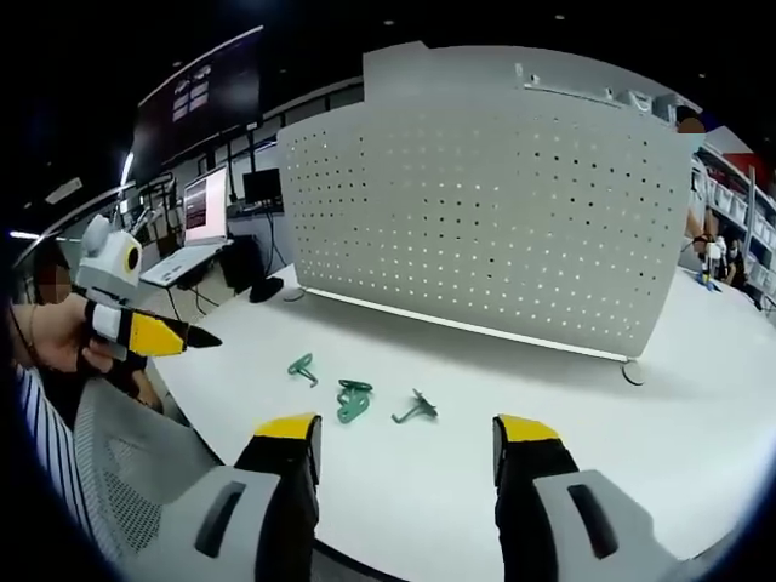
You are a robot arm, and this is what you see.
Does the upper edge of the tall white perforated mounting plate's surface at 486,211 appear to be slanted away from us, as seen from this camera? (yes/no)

No

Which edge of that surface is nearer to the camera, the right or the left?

The right edge

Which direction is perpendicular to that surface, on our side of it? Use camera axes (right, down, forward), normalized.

[-0.49, 0.43, -0.76]

